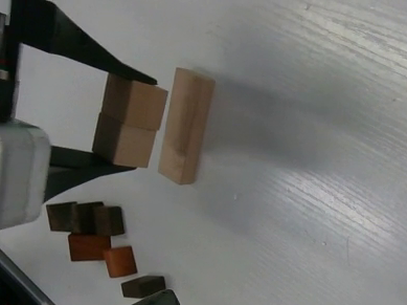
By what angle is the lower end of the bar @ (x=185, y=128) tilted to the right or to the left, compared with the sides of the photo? left by 11°
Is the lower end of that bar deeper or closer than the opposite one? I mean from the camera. deeper
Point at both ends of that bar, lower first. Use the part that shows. (x=174, y=183) and (x=196, y=72)
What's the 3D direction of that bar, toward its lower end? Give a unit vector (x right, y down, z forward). x=-0.23, y=0.93, z=0.28
